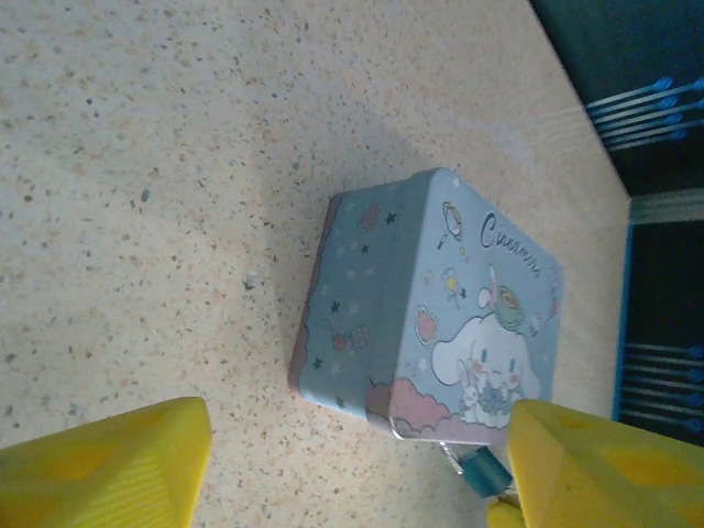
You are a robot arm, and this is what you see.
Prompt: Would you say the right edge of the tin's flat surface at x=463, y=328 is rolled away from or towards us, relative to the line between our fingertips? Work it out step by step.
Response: Normal (right, down, forward): x=0.69, y=-0.02, z=-0.72
Line between the fingertips: x=1.00, y=0.00, z=-0.02
Result: away

